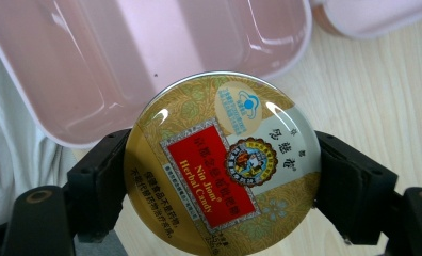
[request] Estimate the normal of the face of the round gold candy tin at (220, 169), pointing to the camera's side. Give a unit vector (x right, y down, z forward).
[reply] x=0.02, y=0.21, z=-0.98
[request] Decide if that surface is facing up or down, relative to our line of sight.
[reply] down
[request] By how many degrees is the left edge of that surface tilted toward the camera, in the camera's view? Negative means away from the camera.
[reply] 4
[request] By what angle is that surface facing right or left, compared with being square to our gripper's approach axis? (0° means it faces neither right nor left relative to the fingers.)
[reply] left by 3 degrees
